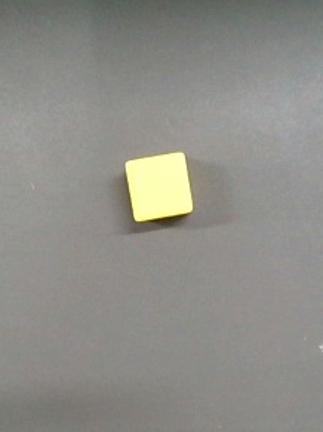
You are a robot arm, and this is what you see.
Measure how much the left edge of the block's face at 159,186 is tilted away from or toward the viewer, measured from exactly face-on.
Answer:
toward by 1 degree
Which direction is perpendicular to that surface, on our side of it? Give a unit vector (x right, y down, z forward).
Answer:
(0.02, 0.01, -1.00)
